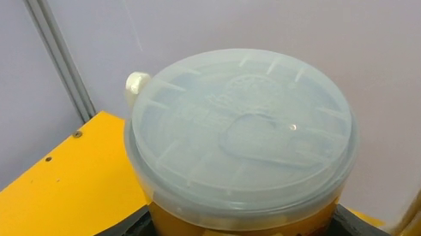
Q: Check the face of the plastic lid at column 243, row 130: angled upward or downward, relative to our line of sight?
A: Upward
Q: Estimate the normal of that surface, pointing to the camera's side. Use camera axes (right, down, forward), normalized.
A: [-0.04, -0.72, -0.69]
